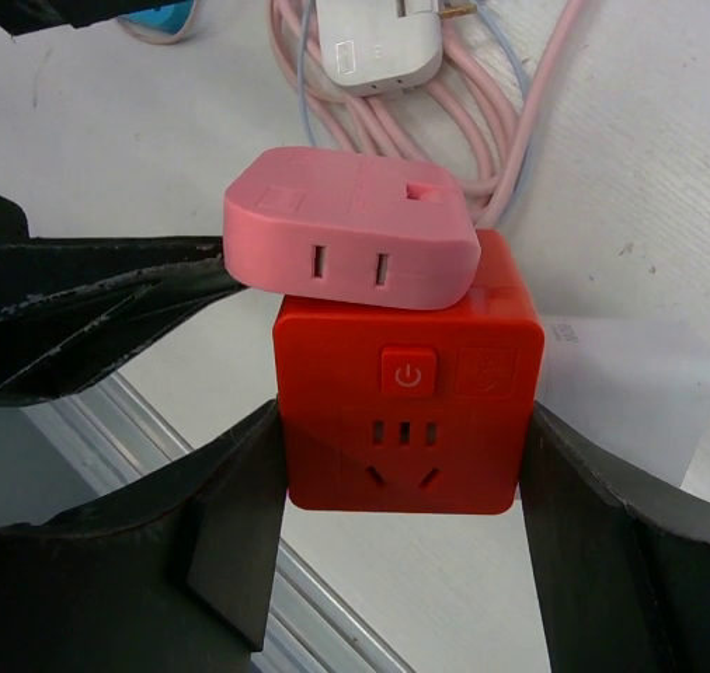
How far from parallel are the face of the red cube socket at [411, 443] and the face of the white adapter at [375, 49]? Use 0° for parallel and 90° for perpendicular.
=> 28 deg
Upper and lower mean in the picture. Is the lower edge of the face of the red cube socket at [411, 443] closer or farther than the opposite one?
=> Farther
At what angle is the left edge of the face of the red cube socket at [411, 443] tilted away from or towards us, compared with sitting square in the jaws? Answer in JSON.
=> {"direction": "towards", "degrees": 1}
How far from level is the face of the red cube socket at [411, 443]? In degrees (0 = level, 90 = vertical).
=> 31 deg
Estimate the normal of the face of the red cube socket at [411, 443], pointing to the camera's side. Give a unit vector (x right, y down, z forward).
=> x=-0.07, y=0.50, z=-0.86
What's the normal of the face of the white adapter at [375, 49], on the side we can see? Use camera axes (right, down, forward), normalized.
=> x=-0.39, y=0.14, z=-0.91
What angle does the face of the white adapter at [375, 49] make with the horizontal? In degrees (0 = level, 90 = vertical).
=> 4 deg
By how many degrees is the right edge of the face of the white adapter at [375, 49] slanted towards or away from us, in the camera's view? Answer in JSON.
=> {"direction": "towards", "degrees": 21}
